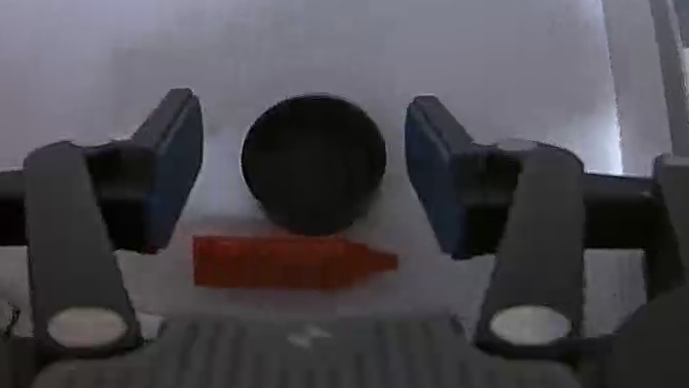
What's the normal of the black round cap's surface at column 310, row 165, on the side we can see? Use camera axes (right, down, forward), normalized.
x=-0.09, y=-0.30, z=-0.95

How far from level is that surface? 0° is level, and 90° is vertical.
7 degrees

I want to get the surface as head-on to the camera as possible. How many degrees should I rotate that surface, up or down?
turn it 20 degrees down

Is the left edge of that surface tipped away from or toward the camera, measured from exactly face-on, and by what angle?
8 degrees away from the camera

